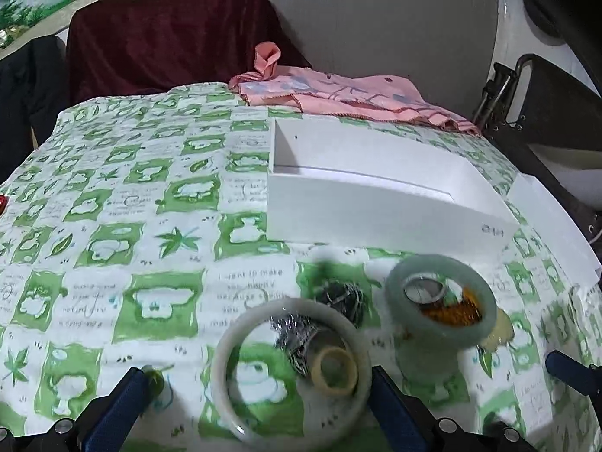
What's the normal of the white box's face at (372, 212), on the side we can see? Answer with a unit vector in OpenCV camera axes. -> x=0.01, y=0.63, z=-0.78
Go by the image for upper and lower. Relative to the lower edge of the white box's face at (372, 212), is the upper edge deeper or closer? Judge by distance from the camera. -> closer
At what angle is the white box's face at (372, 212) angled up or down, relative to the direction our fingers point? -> 39 degrees down
